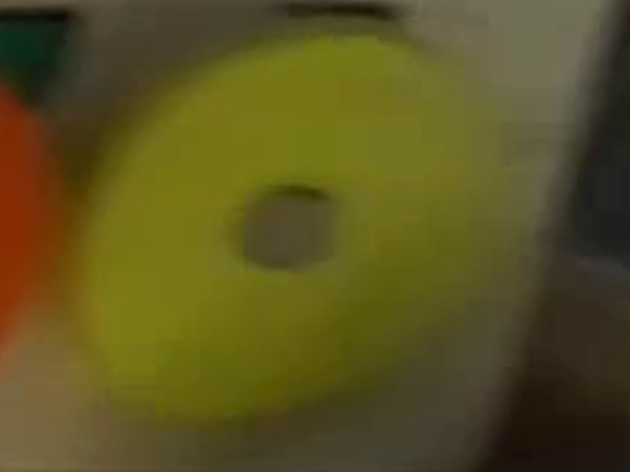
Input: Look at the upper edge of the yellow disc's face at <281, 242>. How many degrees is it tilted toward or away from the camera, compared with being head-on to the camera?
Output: Toward by 10°
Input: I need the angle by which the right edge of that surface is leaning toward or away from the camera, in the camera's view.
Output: Away by 18°
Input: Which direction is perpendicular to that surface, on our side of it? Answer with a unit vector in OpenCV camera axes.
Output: (0.32, 0.16, -0.93)
